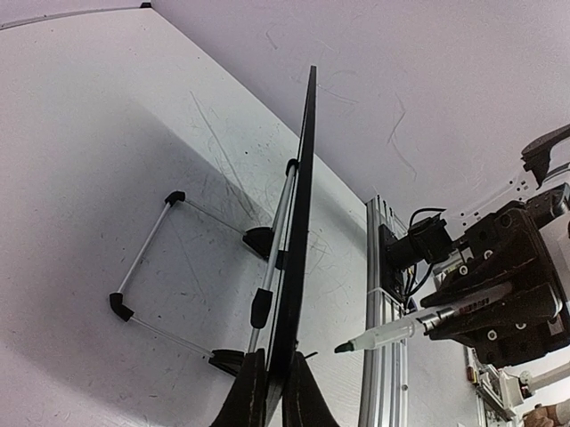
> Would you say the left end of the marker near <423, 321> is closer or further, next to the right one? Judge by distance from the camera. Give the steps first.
Ends: left <334, 349>; right <511, 284>
Axis, right to left (right, down, forward): x=-0.95, y=0.07, z=-0.30
Result: closer
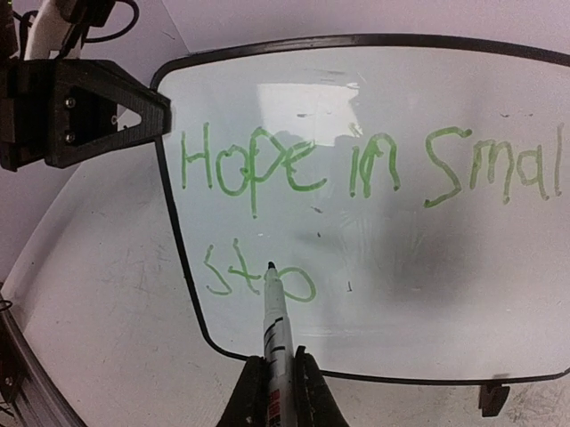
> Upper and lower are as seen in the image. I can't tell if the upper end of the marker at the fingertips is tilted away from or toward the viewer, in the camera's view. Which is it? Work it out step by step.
Ends: upper <273, 261>; lower <283, 426>
Axis, lower to upper (right, down, forward): x=-0.06, y=-0.37, z=0.93
Result: away from the viewer
